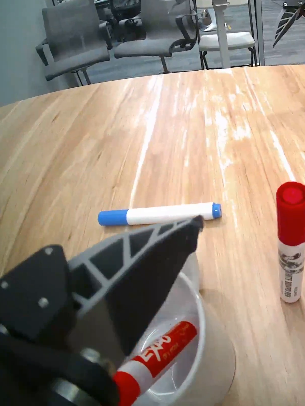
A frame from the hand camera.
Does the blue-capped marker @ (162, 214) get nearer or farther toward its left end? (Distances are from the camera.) Farther
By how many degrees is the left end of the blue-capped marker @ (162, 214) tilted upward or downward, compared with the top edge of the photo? Downward by 6°
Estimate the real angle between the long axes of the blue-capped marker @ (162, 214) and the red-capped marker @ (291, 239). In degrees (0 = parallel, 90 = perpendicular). 89°
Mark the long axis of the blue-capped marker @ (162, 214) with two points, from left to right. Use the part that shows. (97, 220) and (221, 207)
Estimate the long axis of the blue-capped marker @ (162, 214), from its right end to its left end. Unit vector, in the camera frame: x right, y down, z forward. [-0.91, 0.08, 0.40]
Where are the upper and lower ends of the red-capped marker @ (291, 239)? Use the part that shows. (293, 181) and (289, 302)
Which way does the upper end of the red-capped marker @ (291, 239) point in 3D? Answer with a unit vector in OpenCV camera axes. [-0.32, -0.68, -0.66]
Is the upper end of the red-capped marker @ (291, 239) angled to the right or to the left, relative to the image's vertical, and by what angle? To the right by 2°
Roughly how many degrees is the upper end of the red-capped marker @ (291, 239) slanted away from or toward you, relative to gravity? Away from me by 3°
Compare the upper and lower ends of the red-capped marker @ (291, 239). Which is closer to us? The upper end
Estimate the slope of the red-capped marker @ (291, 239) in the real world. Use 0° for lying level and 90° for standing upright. 87°
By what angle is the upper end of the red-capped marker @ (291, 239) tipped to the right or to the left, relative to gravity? 0°
